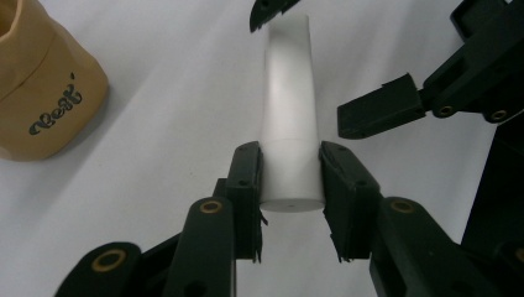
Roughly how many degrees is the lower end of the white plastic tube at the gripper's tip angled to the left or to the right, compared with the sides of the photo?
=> To the right by 2 deg
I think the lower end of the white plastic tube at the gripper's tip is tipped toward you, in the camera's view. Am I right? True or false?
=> True
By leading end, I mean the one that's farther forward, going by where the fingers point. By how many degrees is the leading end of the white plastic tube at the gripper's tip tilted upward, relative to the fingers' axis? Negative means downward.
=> 51
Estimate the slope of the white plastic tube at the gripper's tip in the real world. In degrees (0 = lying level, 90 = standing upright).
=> 8 deg
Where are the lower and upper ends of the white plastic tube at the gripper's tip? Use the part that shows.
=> (293,212) and (287,16)
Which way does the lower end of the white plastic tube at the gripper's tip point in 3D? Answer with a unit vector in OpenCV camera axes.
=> x=-0.02, y=0.93, z=-0.37
